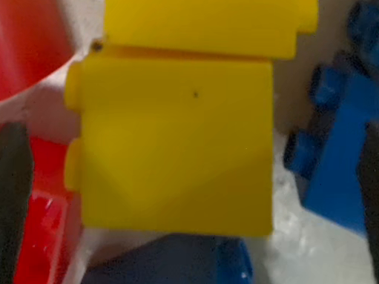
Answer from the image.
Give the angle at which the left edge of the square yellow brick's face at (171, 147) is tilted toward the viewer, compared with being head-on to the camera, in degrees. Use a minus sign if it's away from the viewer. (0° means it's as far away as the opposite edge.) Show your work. Normal (right, down, forward): [-0.07, 0.47, -0.88]
Result: -7
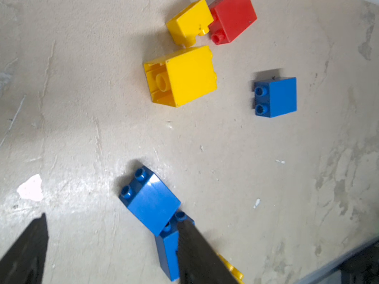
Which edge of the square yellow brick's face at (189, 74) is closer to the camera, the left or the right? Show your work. Normal (right, down, forward): [0.63, 0.22, -0.75]
Result: Left.
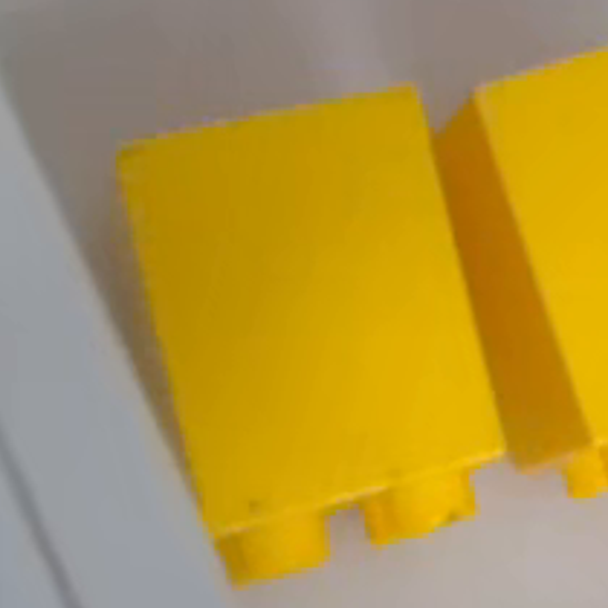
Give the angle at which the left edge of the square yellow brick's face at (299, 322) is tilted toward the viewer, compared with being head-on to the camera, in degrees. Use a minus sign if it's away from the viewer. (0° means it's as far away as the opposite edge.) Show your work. Normal (right, down, forward): [0.13, -0.13, -0.98]
Result: 7
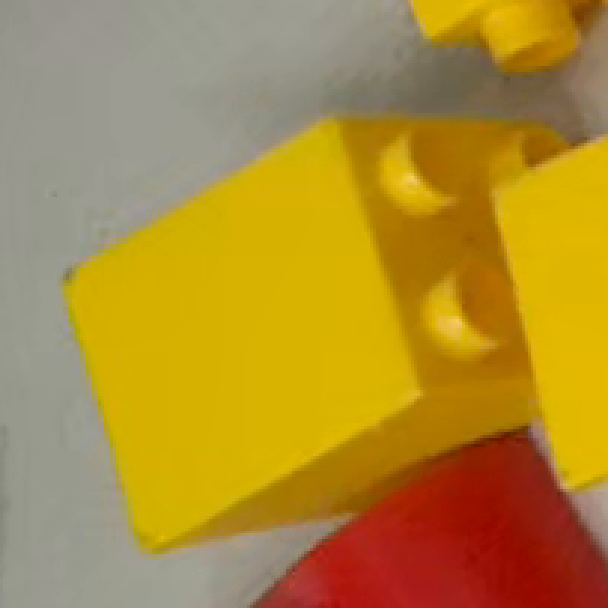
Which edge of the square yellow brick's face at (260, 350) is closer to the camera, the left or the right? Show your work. Normal (right, down, forward): [-0.70, 0.04, -0.71]
Result: Right.
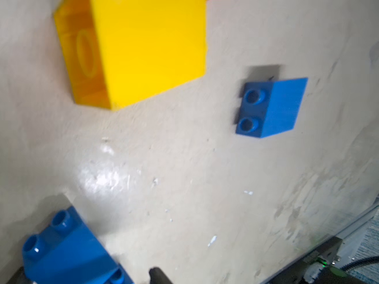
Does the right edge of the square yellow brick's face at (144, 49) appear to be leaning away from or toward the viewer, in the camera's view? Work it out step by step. Normal (right, down, forward): [0.75, 0.23, -0.62]
Result: Away.
